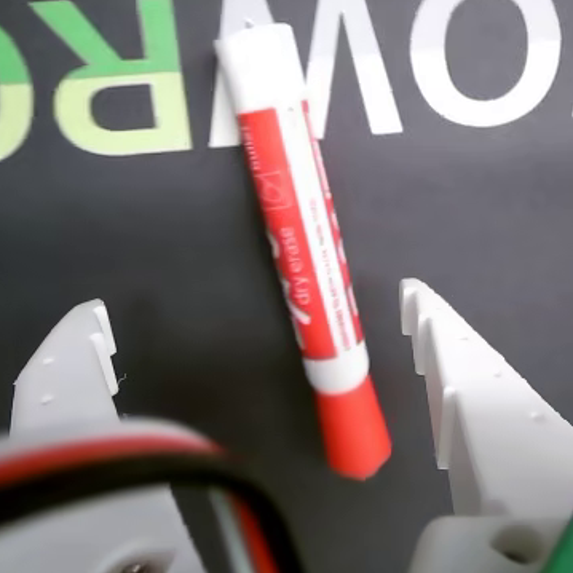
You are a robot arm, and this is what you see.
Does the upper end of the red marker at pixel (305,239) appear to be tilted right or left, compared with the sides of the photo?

Left

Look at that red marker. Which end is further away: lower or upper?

The lower end

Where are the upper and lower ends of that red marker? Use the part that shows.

(249,26) and (368,477)

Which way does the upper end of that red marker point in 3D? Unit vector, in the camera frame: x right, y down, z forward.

(-0.27, -0.91, -0.30)

